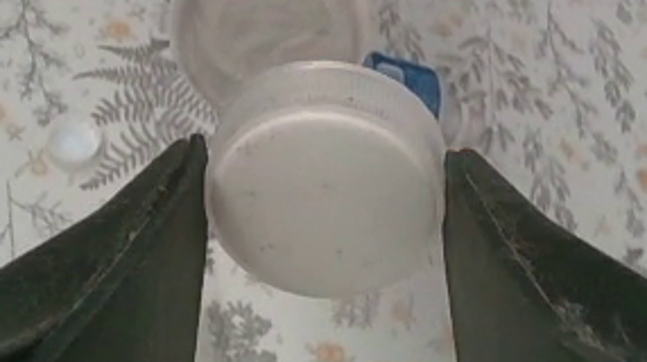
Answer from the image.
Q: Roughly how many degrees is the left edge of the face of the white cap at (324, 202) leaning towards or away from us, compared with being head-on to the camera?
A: 2° away
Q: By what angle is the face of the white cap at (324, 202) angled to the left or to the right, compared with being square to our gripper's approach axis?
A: 1° left
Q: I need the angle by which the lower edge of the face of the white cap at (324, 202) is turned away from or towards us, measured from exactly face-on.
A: 34° away
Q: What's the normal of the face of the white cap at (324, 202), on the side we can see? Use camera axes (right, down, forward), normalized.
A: [-0.03, 0.53, -0.85]
